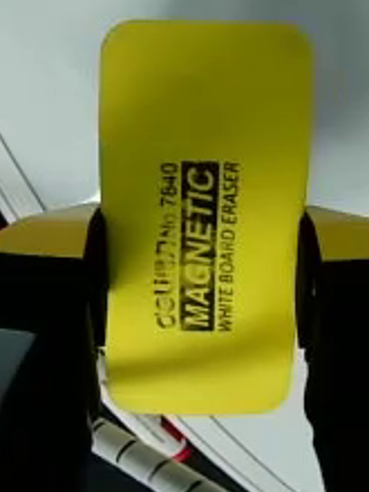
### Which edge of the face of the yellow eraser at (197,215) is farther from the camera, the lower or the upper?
lower

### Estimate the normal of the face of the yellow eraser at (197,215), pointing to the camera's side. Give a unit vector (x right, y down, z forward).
x=-0.03, y=0.33, z=-0.94

